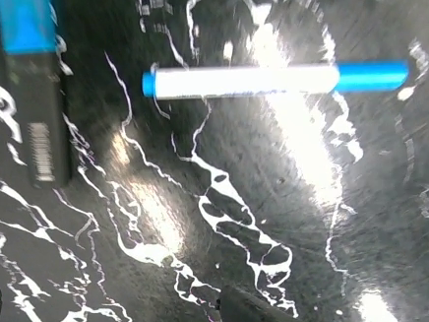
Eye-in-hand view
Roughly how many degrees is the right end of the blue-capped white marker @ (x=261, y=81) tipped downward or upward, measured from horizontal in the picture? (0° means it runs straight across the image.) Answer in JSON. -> {"direction": "up", "degrees": 2}
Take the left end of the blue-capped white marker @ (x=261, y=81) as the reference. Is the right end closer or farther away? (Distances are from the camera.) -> farther away
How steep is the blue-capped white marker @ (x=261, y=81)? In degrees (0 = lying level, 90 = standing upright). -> 1 degree
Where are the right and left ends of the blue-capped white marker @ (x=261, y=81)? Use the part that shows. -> (x=407, y=74) and (x=143, y=86)
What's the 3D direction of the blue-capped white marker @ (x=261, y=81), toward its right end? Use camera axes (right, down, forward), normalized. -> [1.00, 0.01, 0.08]
